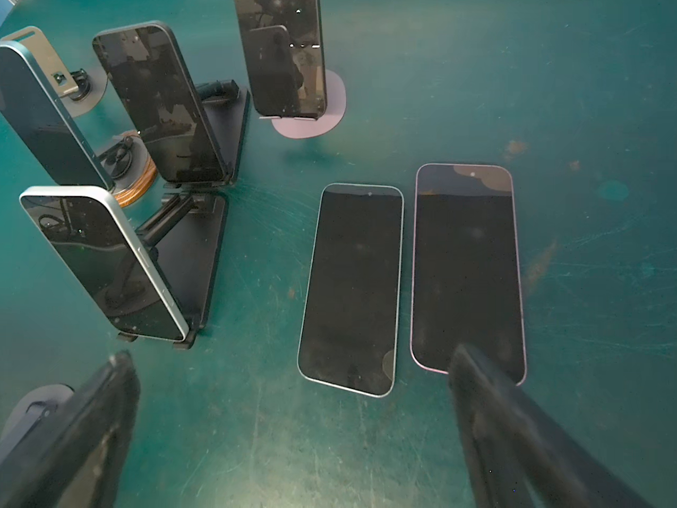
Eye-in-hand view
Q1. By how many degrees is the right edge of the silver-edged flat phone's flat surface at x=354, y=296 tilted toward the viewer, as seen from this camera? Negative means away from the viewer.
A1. 7

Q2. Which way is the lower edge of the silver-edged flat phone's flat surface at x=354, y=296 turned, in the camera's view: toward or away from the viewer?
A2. Toward

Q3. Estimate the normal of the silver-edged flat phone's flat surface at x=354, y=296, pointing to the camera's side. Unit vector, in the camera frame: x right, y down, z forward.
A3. [-0.16, -0.25, -0.95]

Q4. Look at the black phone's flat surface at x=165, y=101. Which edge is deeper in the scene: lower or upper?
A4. Lower

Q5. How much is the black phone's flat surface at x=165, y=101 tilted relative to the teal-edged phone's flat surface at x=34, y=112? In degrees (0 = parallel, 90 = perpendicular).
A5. 6°

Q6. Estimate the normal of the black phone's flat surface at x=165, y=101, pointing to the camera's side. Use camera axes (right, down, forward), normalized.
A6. [-0.05, 0.80, -0.60]

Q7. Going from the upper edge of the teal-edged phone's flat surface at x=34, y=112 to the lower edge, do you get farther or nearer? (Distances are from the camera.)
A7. Farther

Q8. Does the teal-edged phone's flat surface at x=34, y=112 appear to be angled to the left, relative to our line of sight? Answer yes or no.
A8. Yes

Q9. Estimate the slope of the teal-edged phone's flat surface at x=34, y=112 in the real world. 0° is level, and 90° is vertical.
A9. 68°

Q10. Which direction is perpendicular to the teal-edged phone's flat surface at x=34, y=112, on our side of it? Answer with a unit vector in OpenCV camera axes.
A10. [-0.16, 0.80, -0.58]

